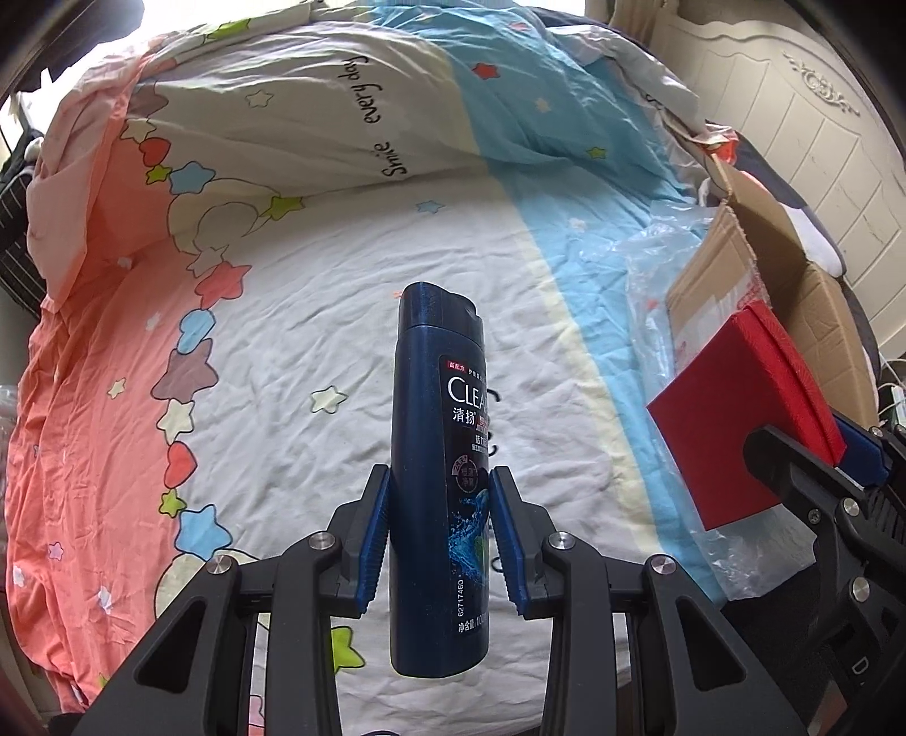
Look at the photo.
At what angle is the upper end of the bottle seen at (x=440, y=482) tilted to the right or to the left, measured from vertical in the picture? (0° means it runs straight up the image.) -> 2° right
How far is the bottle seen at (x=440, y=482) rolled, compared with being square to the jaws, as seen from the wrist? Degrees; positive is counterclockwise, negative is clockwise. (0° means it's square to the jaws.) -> -2
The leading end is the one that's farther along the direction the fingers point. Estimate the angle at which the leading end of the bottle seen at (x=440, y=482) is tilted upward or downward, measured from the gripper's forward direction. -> 54° up
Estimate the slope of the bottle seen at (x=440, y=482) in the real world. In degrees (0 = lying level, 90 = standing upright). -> 3°
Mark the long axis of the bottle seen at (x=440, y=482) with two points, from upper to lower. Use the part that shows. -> (x=445, y=283) and (x=434, y=677)
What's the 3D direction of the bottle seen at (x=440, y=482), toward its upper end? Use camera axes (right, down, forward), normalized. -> x=0.01, y=-0.91, z=0.41
